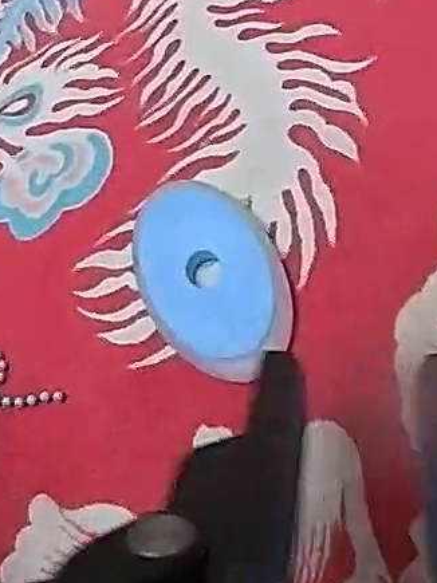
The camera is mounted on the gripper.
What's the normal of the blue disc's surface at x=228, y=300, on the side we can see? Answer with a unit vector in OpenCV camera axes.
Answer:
(-0.39, -0.41, -0.82)
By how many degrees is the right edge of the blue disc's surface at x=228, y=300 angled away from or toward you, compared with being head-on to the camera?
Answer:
25 deg toward me
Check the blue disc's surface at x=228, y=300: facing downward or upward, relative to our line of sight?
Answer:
Upward
